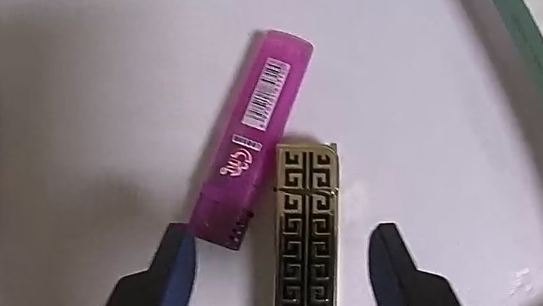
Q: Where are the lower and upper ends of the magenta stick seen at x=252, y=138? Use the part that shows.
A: x=213, y=242 and x=291, y=35
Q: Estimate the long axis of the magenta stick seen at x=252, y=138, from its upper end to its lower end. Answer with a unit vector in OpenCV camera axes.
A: x=-0.34, y=0.92, z=-0.19
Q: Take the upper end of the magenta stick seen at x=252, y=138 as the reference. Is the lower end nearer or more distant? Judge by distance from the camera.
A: Nearer
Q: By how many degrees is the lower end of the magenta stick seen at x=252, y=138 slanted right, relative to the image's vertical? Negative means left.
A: -21
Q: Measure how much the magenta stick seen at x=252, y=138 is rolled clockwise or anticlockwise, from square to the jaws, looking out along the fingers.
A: 22° clockwise
